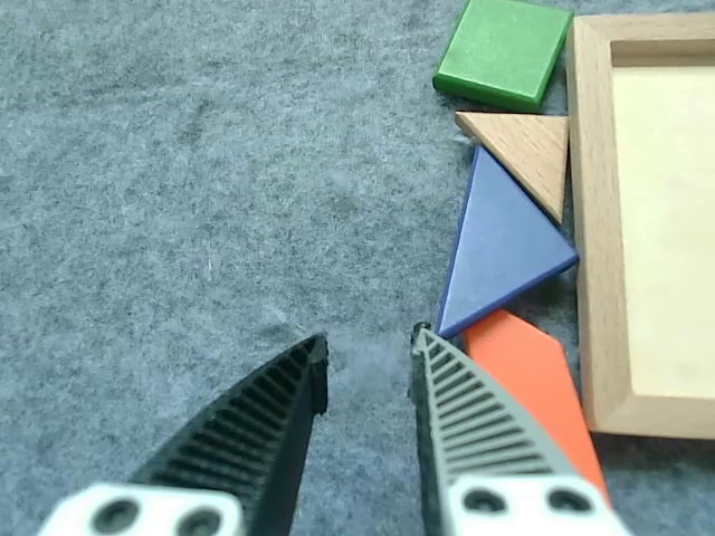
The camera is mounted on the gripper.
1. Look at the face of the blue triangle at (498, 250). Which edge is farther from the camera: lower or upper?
the upper edge
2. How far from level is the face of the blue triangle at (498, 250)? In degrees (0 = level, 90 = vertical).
15 degrees
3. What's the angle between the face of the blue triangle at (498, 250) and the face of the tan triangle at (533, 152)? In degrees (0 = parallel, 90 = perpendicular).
14 degrees
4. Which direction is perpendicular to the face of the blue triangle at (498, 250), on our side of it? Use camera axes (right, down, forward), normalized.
[0.00, -0.40, -0.92]
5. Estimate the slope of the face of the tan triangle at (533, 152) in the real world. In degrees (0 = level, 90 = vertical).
2 degrees
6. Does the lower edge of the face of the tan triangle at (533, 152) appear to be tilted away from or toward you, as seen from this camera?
toward me
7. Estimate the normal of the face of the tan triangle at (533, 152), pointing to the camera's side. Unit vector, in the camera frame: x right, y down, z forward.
[-0.17, -0.24, -0.96]
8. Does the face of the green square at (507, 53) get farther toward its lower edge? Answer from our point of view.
no
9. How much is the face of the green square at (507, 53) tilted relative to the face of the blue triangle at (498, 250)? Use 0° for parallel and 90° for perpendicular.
15 degrees
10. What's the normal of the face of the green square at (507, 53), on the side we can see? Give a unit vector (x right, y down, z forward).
[-0.20, -0.25, -0.95]
